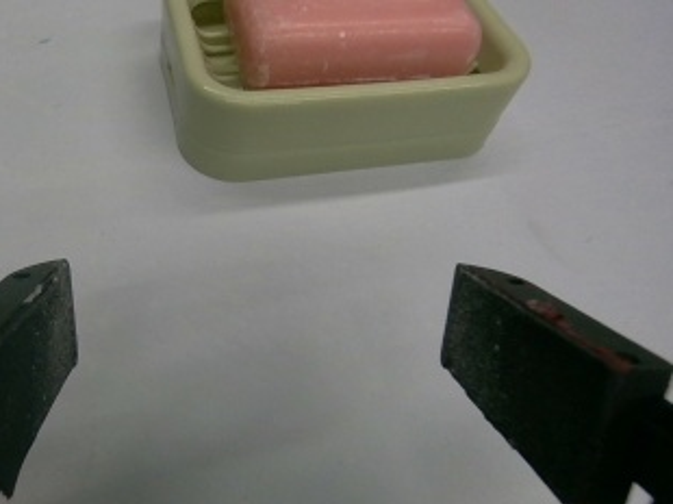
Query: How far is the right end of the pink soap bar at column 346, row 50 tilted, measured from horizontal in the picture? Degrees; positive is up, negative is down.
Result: 2
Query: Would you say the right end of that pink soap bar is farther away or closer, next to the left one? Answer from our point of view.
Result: farther away
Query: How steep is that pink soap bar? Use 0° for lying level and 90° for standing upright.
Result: 1 degree
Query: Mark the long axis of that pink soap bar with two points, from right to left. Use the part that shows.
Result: column 480, row 45 and column 227, row 54
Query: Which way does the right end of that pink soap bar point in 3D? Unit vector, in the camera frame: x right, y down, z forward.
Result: (0.93, -0.09, 0.36)
